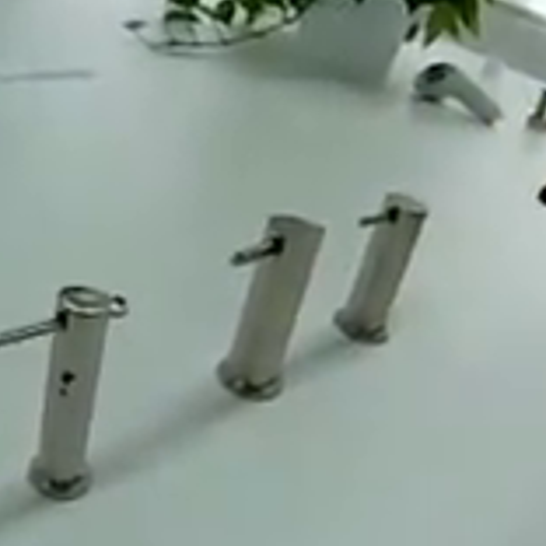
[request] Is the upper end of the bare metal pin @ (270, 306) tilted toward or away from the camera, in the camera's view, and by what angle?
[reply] 30° toward the camera
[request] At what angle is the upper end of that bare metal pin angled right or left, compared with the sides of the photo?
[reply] 16° right
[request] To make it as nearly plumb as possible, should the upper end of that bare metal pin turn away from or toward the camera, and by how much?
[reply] turn it 2° away from the camera
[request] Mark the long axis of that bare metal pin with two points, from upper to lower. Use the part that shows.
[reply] (296, 216) and (244, 396)
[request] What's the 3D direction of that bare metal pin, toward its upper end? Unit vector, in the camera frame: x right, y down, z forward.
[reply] (0.25, -0.86, -0.45)
